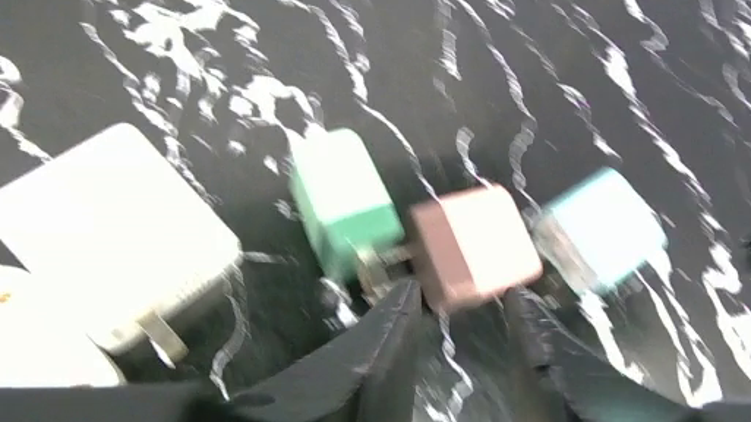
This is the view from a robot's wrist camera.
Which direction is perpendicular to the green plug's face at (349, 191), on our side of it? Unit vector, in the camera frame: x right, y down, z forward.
[0.14, -0.43, -0.89]
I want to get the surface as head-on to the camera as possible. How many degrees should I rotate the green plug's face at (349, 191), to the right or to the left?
Turn it 6 degrees left.
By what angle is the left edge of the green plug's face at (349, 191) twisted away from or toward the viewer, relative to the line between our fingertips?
16 degrees toward.
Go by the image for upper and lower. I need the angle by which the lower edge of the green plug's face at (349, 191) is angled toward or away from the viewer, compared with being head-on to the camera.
27 degrees toward.
